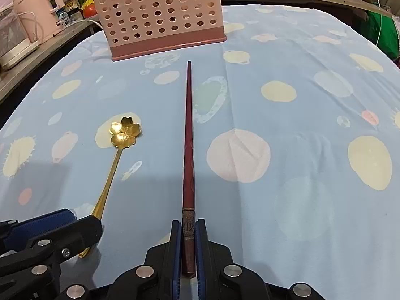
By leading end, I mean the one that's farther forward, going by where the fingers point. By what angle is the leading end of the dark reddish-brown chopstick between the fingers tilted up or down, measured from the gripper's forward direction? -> Up by 37 degrees.
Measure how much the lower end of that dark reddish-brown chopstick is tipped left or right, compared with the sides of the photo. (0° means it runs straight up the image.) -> 0 degrees.
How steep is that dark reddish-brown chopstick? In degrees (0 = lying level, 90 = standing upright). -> 1 degree.
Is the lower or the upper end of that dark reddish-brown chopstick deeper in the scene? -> The upper end.
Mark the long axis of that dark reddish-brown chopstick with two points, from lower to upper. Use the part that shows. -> [188, 277] and [188, 61]
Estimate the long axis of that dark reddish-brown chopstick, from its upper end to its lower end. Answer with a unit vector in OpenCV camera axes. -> (0.03, 0.72, -0.69)
